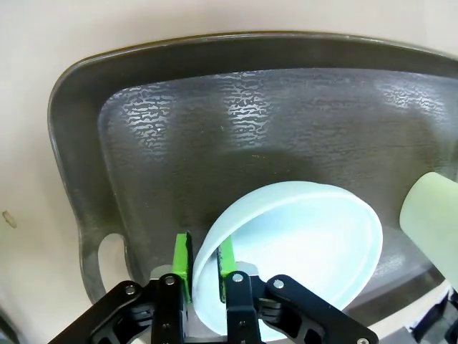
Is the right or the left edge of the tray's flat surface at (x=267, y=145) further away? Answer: right
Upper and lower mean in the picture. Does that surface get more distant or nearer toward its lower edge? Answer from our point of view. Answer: more distant
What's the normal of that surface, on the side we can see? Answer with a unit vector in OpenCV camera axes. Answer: (0.18, 0.36, -0.91)
